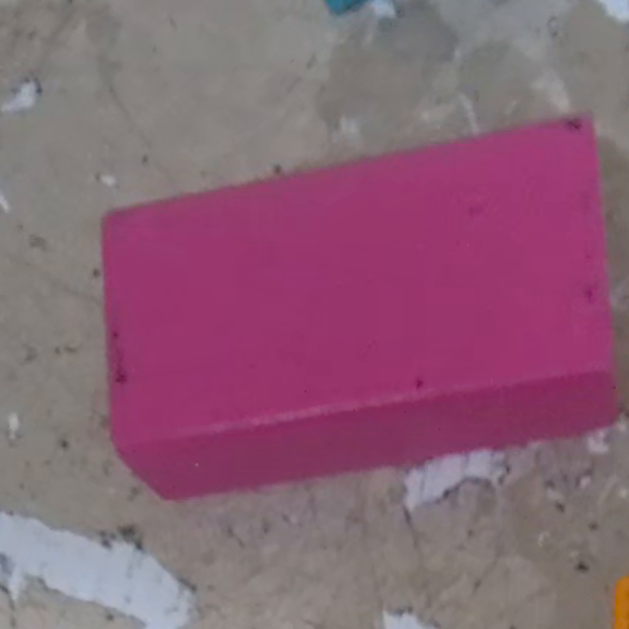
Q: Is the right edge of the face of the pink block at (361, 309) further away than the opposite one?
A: no
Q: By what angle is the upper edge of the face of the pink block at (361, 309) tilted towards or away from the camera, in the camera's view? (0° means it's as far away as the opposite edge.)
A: 32 deg away from the camera
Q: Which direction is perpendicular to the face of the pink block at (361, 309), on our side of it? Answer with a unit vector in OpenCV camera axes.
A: x=-0.29, y=-0.50, z=-0.82
